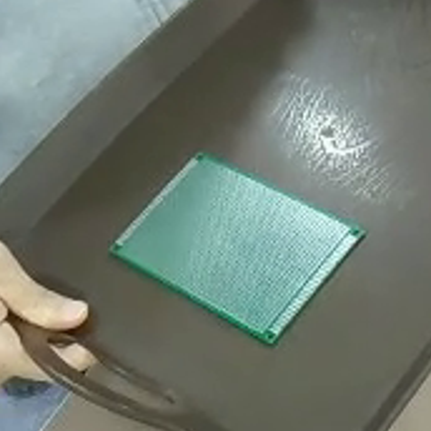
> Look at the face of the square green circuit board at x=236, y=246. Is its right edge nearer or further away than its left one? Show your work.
Normal (right, down, forward): [-0.28, -0.61, -0.75]
Result: nearer
